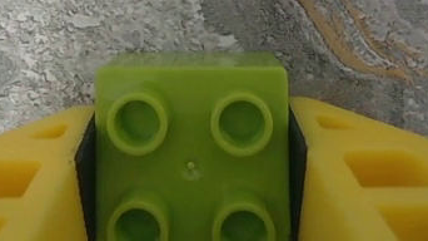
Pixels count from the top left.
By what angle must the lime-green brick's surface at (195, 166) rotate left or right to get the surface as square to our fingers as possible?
Turn it 2° right.
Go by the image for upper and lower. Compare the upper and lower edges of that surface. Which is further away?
Lower.
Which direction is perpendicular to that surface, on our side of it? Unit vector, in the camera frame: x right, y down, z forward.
x=0.01, y=0.21, z=-0.98
